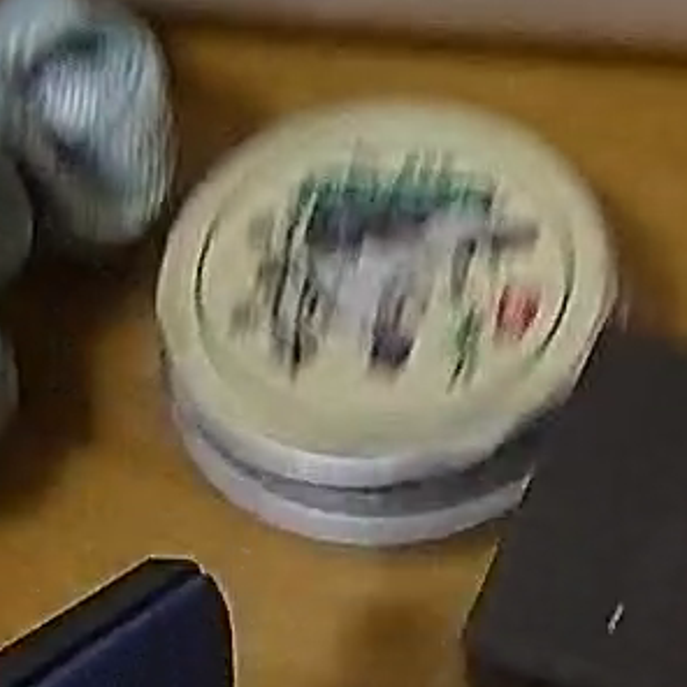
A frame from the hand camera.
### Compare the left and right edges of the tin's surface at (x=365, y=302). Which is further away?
Left

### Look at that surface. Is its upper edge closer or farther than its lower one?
Farther

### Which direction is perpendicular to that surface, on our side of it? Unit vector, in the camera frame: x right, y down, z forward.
x=-0.14, y=-0.57, z=-0.81

